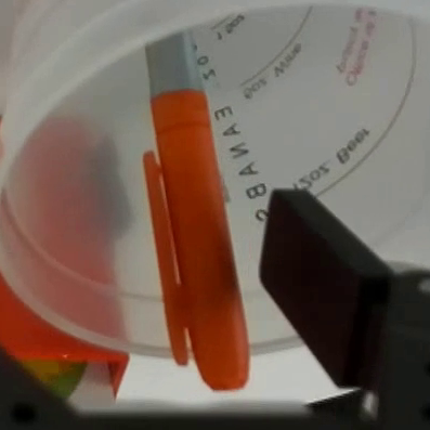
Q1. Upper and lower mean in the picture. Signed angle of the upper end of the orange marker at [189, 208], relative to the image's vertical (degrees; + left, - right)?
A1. 7

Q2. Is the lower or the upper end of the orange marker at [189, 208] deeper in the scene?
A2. Upper

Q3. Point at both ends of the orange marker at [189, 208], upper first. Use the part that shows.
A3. [169, 36] and [210, 390]

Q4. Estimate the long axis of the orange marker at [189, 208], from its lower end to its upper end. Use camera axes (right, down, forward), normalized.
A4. [-0.10, -0.98, 0.17]

